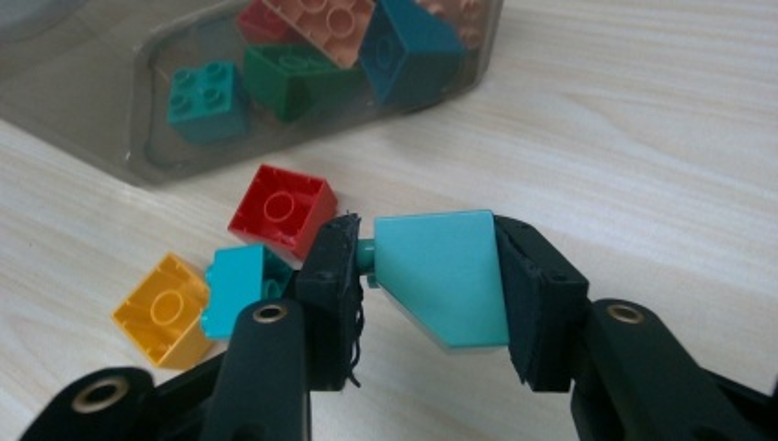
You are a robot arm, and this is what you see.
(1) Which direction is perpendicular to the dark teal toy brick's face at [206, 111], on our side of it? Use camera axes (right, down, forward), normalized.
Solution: (0.28, 0.89, -0.35)
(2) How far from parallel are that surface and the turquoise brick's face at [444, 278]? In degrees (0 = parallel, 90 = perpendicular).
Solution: 89 deg
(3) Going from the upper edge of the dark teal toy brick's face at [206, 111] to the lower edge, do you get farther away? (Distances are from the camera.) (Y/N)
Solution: Y
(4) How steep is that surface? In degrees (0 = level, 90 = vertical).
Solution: 85 deg
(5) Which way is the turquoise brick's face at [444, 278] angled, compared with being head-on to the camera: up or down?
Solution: up
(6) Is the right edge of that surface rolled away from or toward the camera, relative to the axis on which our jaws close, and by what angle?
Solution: toward by 6 deg
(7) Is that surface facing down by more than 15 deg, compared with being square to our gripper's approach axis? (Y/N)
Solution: N
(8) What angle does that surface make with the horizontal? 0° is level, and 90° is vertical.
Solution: 5 deg
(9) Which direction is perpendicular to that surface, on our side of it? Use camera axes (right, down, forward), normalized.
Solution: (-0.09, -0.35, -0.93)
